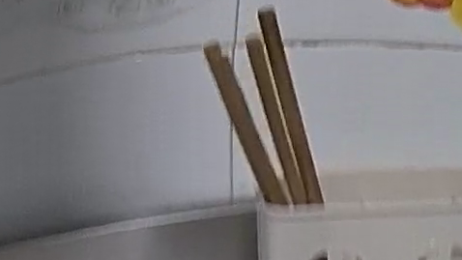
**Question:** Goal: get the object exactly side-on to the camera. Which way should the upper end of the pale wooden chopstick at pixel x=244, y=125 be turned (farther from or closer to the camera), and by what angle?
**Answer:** turn it farther from the camera by 30 degrees

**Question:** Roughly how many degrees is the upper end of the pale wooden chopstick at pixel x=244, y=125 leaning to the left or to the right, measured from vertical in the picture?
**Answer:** left by 22 degrees

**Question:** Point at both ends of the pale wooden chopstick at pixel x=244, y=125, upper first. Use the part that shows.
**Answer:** x=211, y=41 and x=279, y=208

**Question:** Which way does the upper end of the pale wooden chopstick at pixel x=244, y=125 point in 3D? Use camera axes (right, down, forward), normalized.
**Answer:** (-0.37, -0.79, -0.49)

